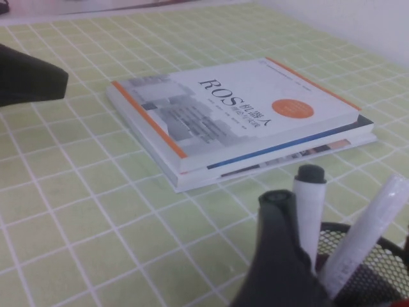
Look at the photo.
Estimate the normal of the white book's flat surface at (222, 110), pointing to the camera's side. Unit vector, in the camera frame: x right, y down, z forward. [0.10, -0.81, -0.57]
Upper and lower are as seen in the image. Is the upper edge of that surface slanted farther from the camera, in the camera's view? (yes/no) yes
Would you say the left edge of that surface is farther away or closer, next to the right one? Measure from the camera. closer
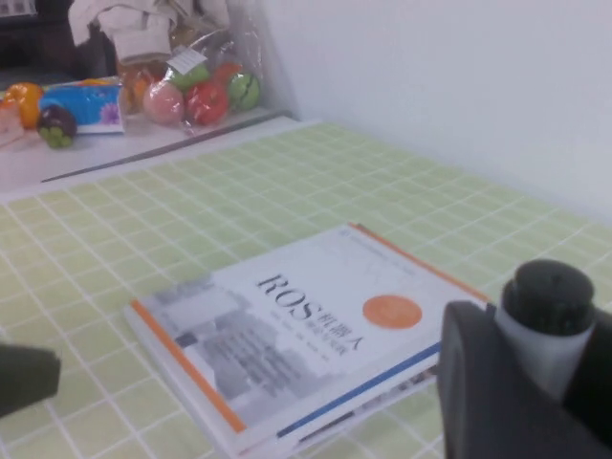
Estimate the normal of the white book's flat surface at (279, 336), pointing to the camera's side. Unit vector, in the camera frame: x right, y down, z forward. [0.02, -0.88, -0.48]
